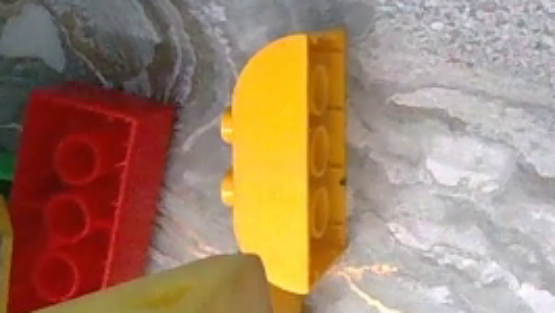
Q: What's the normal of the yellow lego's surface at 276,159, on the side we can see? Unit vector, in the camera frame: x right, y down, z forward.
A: [-0.35, 0.21, -0.92]
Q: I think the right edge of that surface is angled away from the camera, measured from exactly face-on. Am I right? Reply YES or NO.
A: NO
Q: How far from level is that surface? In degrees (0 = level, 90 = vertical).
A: 2 deg
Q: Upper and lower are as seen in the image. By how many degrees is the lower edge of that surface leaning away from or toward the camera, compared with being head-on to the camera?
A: away from the camera by 13 deg
